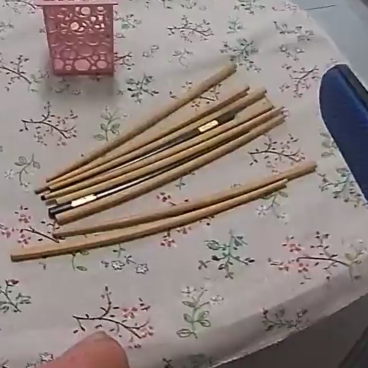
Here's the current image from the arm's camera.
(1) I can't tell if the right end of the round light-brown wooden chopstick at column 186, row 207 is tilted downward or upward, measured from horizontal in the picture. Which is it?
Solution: up
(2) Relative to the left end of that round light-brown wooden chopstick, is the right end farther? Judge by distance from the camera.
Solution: yep
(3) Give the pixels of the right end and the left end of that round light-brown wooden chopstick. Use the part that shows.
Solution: column 315, row 163 and column 52, row 234
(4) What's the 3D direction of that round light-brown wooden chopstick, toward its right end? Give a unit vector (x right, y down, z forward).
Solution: (0.94, -0.26, 0.22)
